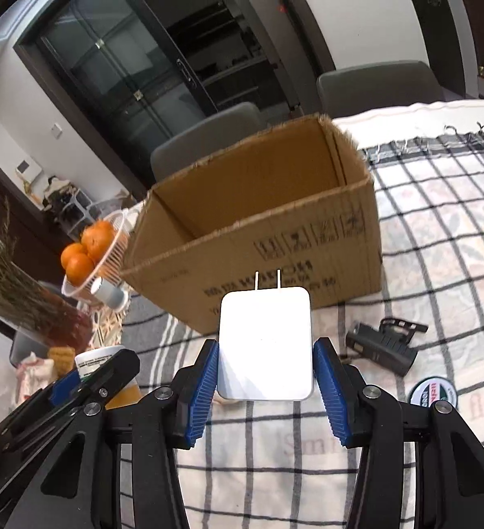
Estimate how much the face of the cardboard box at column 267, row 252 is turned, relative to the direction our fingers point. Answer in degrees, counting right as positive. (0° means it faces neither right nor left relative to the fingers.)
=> 4
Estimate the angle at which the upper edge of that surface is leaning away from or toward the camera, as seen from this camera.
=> Toward by 50°
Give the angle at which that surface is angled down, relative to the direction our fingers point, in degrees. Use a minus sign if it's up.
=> 41
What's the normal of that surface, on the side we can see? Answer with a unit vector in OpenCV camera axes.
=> x=-0.01, y=0.79, z=-0.61
